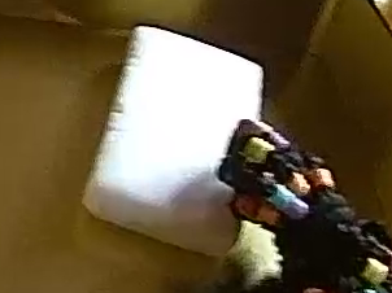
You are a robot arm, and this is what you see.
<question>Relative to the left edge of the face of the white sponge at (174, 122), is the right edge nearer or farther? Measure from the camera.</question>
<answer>farther</answer>
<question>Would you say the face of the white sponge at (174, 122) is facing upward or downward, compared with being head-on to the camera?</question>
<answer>up</answer>
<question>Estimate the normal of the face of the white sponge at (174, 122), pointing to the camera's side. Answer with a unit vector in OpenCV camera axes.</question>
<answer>x=0.31, y=-0.66, z=-0.68</answer>
